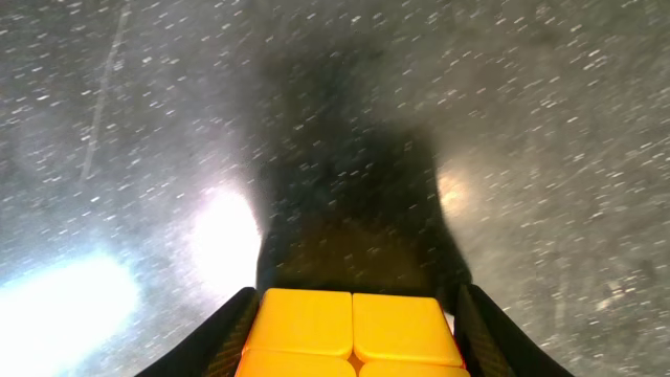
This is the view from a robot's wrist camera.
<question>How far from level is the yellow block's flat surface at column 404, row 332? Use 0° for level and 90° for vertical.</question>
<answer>73°</answer>
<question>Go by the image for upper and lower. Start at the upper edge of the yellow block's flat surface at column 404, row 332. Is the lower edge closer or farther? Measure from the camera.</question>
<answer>Closer</answer>
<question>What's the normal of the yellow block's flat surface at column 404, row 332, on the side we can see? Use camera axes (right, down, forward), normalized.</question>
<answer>x=0.03, y=-0.84, z=-0.55</answer>
